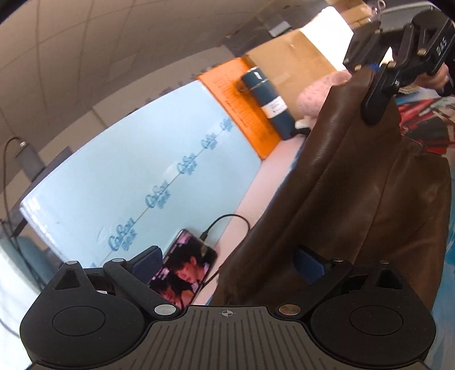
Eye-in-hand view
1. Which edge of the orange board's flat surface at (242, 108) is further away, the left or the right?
right
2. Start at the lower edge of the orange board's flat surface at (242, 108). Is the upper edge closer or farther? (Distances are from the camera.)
farther
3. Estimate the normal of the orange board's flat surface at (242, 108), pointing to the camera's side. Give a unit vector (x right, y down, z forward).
(0.54, -0.14, -0.83)
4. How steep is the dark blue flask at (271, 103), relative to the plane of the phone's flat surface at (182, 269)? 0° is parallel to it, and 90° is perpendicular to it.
16°
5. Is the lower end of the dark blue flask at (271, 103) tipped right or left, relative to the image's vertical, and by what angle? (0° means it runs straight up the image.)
34° right
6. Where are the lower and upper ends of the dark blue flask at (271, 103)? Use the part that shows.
(292, 137) and (247, 71)
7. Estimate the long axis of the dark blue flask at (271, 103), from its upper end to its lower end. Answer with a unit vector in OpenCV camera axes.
(0.58, 0.76, 0.28)
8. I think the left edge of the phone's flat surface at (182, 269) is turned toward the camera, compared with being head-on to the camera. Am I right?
yep
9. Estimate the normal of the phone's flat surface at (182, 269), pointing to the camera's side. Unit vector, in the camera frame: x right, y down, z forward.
(0.49, -0.45, -0.74)
